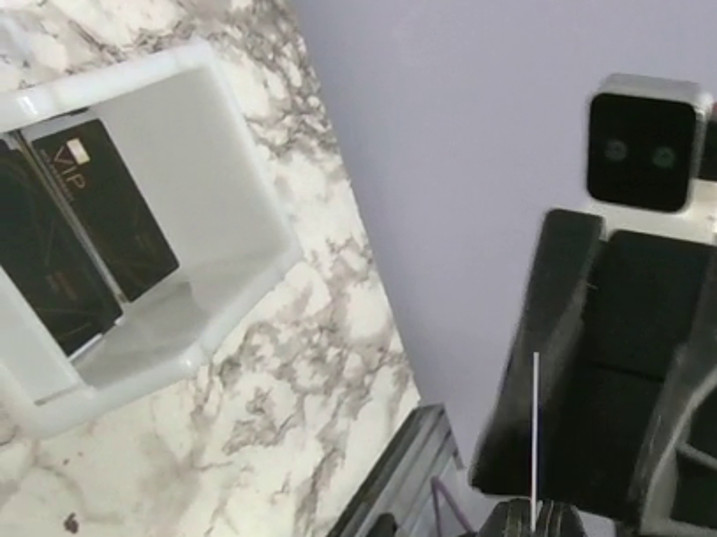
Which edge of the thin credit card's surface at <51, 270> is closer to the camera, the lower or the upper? lower
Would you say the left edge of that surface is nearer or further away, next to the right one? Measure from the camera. nearer
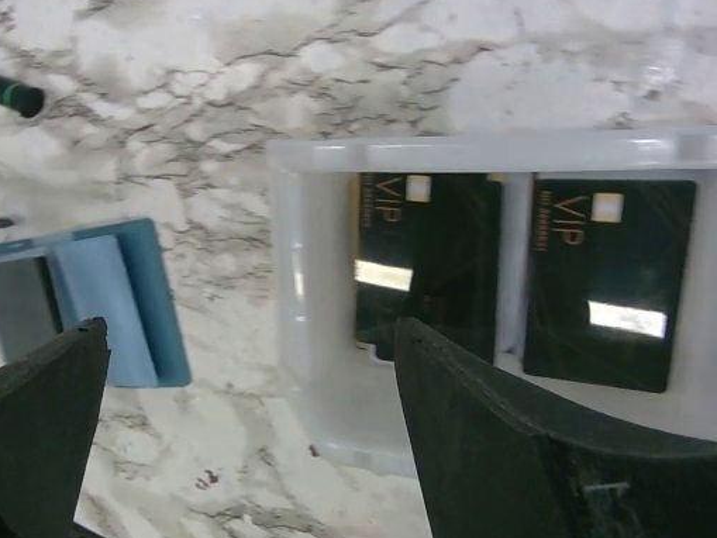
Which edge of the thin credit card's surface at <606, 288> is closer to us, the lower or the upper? upper
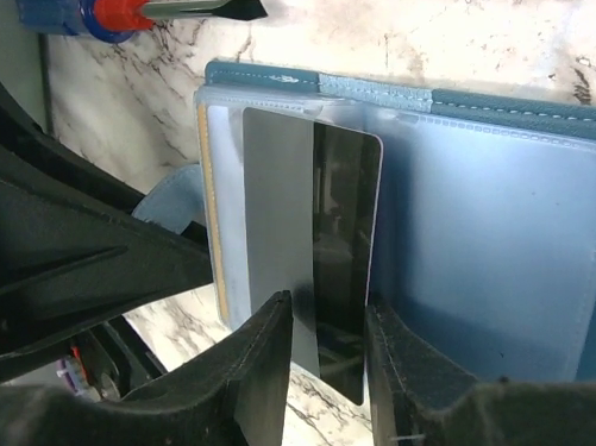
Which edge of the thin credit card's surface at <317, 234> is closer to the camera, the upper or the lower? upper
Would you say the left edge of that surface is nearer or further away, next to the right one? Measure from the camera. further away
